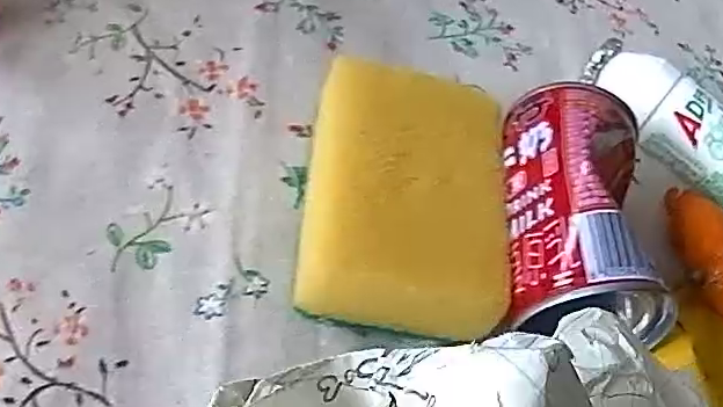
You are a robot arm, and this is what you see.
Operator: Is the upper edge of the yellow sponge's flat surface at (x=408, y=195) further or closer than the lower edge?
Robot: Further.
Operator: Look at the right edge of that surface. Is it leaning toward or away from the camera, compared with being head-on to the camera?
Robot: Away from the camera.
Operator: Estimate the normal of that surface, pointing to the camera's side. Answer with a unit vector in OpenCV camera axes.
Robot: (0.26, -0.54, -0.80)
